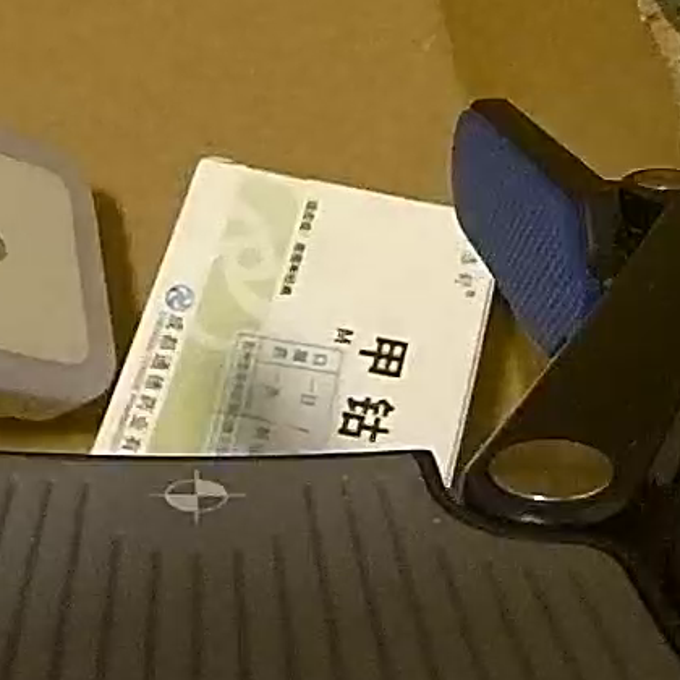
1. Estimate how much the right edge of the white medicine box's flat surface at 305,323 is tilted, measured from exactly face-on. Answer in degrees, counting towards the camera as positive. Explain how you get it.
Normal (right, down, forward): x=0.00, y=-0.37, z=-0.93
Result: 2
